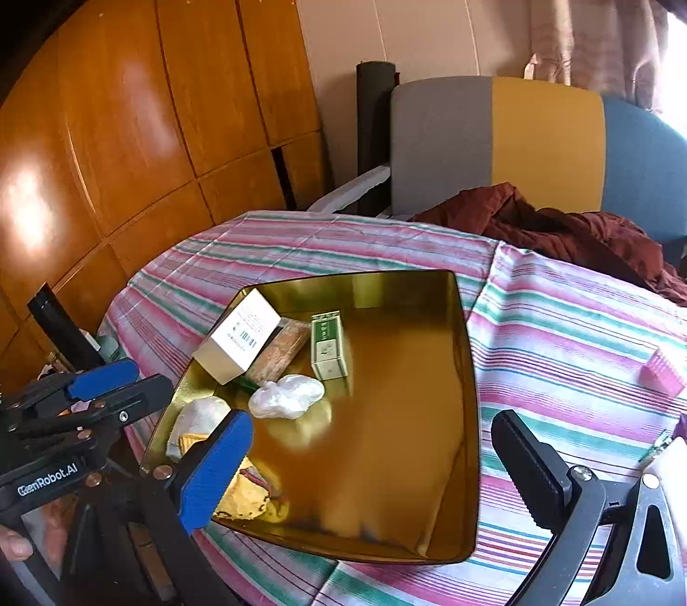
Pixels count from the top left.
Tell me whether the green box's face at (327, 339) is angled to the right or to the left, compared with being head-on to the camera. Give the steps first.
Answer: Normal (right, down, forward): x=-0.19, y=-0.77, z=-0.61
Result: To the left.
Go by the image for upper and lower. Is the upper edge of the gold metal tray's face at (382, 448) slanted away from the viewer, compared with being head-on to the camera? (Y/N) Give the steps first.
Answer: Normal (right, down, forward): x=-0.23, y=-0.76, z=-0.61
Result: Y
